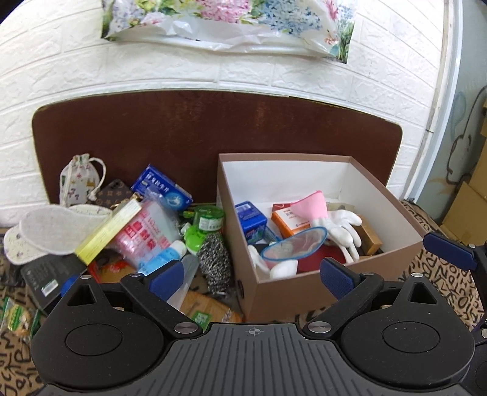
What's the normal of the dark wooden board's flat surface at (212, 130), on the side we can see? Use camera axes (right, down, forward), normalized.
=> [0.24, 0.51, -0.83]
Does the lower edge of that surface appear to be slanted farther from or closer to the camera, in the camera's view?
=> farther from the camera
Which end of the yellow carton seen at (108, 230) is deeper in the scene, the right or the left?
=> the right end
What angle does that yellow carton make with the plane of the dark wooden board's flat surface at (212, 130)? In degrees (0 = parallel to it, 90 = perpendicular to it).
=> 47 degrees
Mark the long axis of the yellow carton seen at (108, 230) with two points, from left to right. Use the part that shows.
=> (79, 260) and (139, 201)
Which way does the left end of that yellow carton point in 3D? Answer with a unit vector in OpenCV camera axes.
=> [-0.47, 0.59, -0.66]
